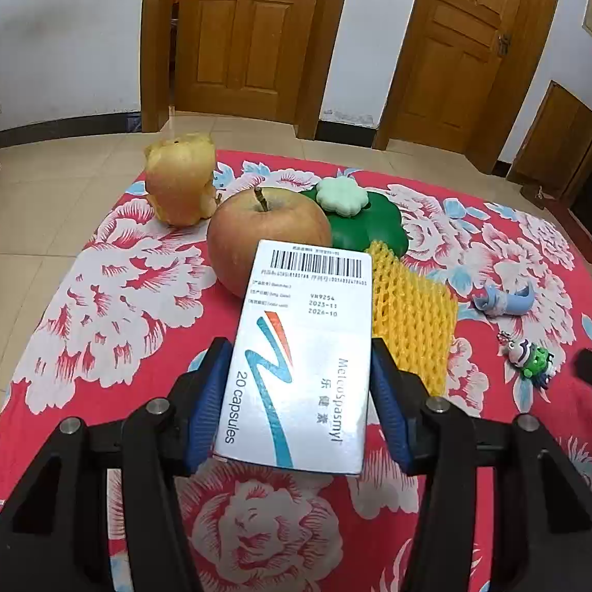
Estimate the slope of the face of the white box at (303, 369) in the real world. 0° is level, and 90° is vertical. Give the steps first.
Normal (right, down, forward): [0.03, -0.46, -0.89]
Up: [0.15, -0.62, -0.77]
Result: 13 degrees

